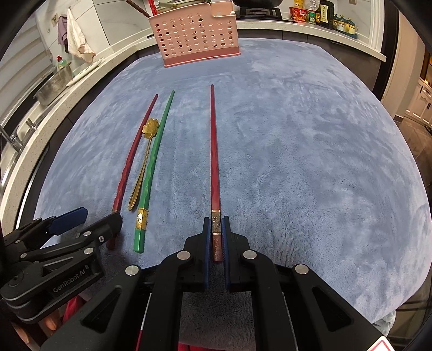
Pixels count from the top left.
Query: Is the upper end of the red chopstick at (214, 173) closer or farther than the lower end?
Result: Farther.
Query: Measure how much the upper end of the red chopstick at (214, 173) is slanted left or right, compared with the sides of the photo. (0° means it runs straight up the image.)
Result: Left by 2°.
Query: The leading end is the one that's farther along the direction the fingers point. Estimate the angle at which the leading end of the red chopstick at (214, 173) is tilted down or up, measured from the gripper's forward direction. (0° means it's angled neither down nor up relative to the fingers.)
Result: Up by 44°.
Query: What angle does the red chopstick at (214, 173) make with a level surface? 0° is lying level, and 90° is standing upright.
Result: 1°.
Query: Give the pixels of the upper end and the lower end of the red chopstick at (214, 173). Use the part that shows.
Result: (212, 84) and (217, 262)
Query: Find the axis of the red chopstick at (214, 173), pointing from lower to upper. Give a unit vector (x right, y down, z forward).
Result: [-0.03, -0.84, 0.54]
